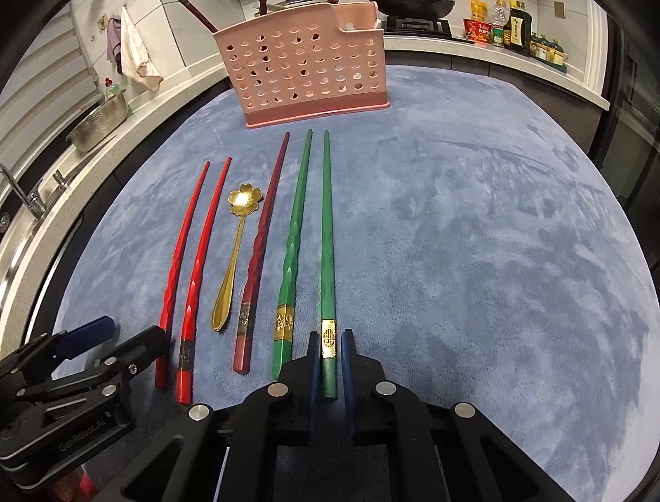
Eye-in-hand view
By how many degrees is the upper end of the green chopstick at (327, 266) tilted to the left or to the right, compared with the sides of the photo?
To the left by 1 degree
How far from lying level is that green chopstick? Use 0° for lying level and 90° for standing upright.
1 degree
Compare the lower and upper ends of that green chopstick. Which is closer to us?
The lower end
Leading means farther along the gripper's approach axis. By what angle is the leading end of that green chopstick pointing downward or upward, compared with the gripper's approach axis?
Upward by 43 degrees
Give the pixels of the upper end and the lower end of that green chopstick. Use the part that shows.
(326, 130) and (329, 401)
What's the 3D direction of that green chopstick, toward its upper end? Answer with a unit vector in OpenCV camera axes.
x=-0.01, y=-0.79, z=0.61
